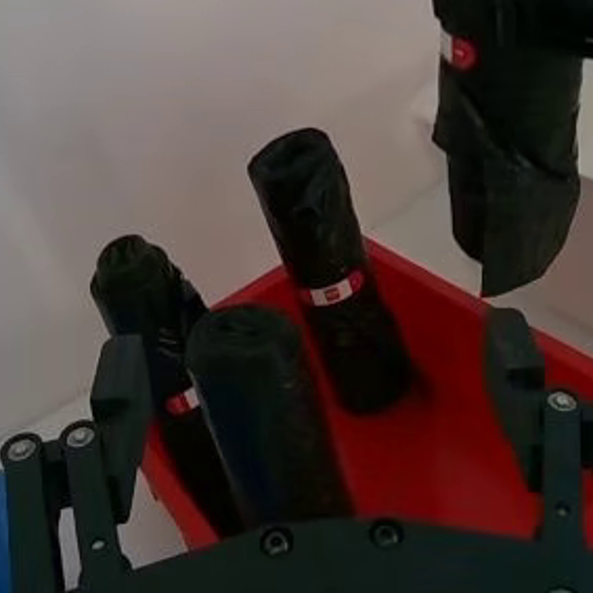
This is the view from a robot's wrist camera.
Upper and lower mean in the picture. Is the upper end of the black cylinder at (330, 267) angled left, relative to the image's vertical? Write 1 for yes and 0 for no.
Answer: 1
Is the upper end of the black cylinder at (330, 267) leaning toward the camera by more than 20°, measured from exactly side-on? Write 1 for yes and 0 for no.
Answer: 1
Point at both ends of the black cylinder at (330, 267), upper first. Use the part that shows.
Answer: (285, 134) and (379, 409)
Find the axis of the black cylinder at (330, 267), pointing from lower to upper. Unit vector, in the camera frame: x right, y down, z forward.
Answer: [-0.29, -0.76, -0.58]
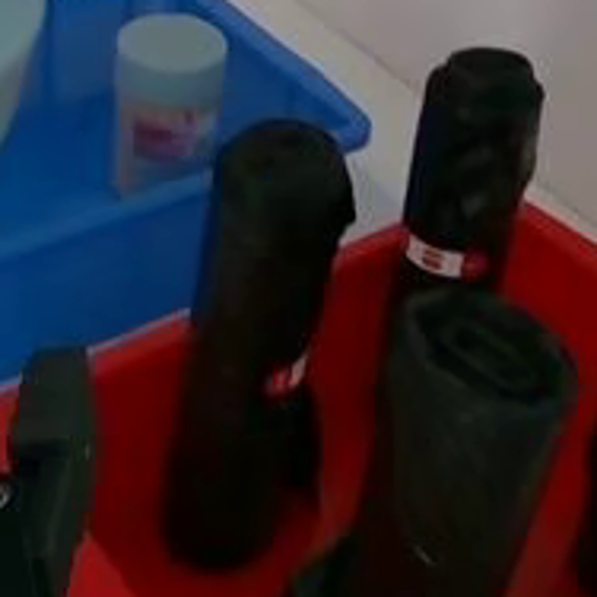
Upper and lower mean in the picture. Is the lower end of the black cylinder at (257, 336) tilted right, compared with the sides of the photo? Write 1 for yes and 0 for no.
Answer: 0
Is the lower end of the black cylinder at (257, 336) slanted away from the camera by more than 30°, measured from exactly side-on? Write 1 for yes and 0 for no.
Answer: 1
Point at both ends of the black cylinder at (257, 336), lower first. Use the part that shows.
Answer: (224, 571) and (288, 121)
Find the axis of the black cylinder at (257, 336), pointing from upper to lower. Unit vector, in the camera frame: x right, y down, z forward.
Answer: [-0.12, 0.74, 0.66]
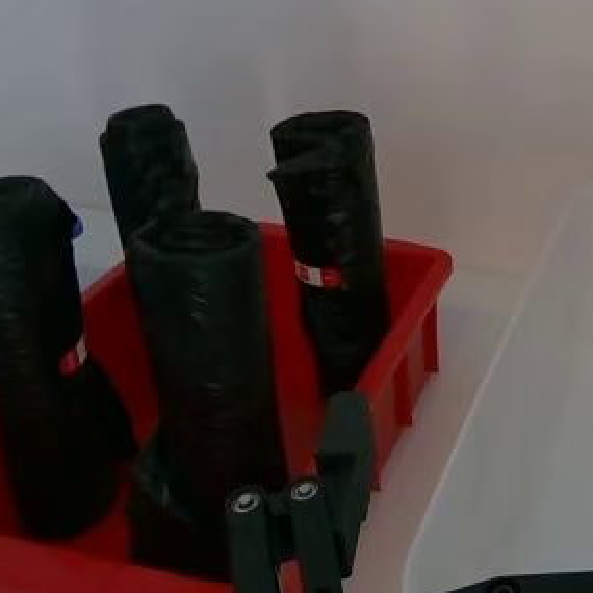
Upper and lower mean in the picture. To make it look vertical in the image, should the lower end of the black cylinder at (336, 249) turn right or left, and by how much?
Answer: turn it 8° left
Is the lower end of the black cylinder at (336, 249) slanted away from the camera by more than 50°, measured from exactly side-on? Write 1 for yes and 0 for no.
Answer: 0
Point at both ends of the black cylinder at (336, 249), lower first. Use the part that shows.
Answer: (355, 388) and (318, 113)
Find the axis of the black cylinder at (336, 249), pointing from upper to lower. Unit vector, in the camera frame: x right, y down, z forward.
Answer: [0.15, 0.83, 0.53]
